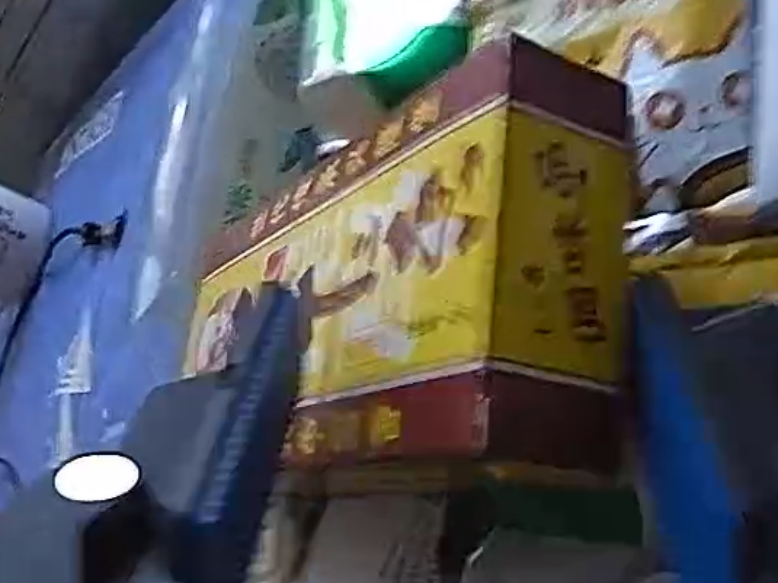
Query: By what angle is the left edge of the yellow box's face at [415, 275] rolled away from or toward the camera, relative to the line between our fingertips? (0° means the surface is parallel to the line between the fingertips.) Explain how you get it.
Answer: Normal (right, down, forward): (-0.82, -0.25, -0.52)
Line between the fingertips: (1.00, 0.01, -0.07)
Result: 51 degrees away from the camera
